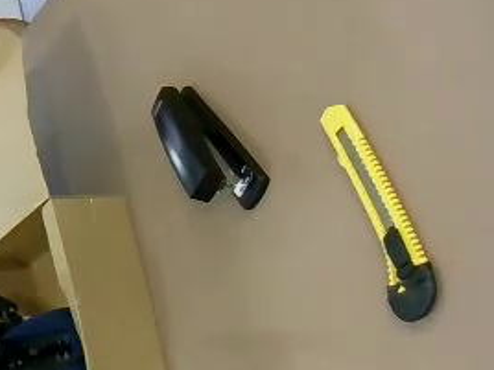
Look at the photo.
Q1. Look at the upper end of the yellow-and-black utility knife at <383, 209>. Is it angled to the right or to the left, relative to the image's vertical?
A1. To the left

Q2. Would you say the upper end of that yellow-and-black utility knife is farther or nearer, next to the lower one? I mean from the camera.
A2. Farther

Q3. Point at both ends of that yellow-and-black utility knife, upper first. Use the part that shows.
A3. <330, 107> and <428, 314>

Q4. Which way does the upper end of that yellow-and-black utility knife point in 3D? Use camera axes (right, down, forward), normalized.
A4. (-0.39, -0.83, 0.39)

